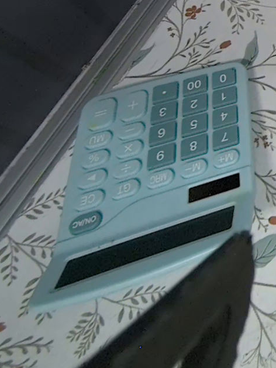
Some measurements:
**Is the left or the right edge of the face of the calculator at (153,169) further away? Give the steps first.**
Normal (right, down, forward): (-0.46, -0.36, -0.81)
Result: the left edge

